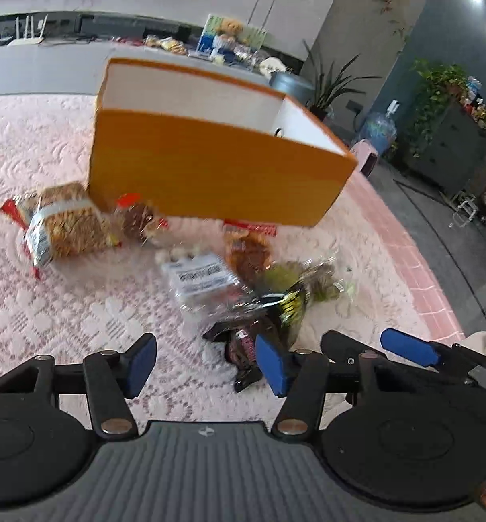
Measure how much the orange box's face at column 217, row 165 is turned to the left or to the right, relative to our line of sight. to the right by 17 deg
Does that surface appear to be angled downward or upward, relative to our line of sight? downward
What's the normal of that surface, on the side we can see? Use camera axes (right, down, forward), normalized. (0.28, 0.78, -0.56)
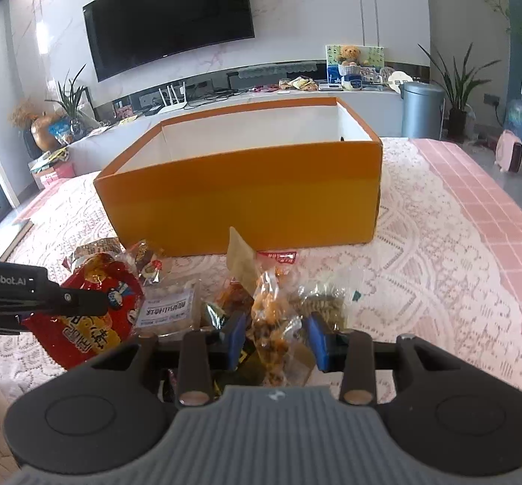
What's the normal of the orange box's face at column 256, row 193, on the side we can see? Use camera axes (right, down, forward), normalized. (-0.06, 0.65, -0.76)
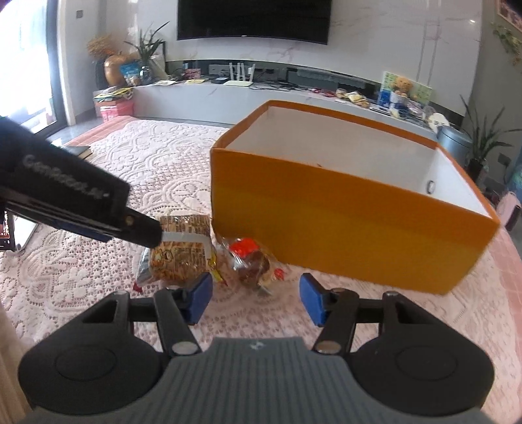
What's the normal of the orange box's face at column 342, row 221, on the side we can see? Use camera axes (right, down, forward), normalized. (-0.27, 0.59, -0.76)
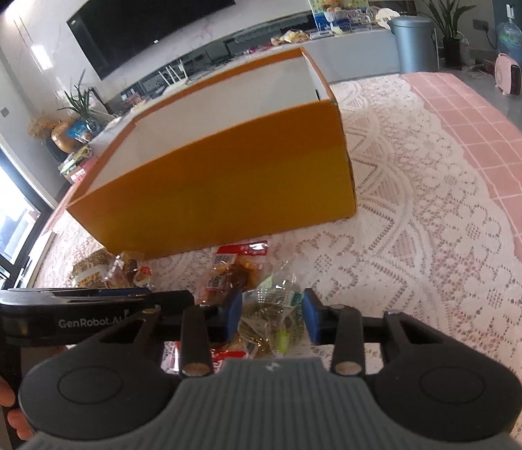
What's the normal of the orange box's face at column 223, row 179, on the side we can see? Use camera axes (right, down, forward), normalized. (-0.03, 0.76, -0.65)
